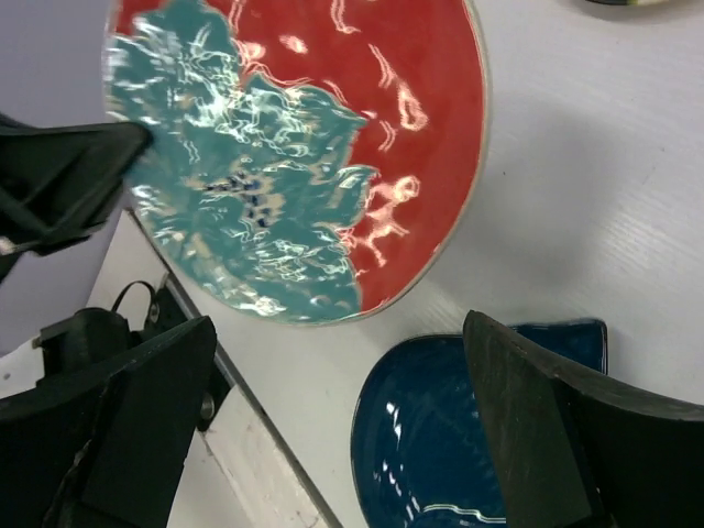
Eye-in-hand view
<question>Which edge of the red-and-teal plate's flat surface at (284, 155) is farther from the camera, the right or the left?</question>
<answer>Left</answer>
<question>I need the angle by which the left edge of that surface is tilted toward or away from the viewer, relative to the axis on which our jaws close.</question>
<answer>27° away</answer>
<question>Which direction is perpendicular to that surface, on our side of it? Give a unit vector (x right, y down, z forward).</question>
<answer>x=-0.46, y=0.21, z=-0.86</answer>
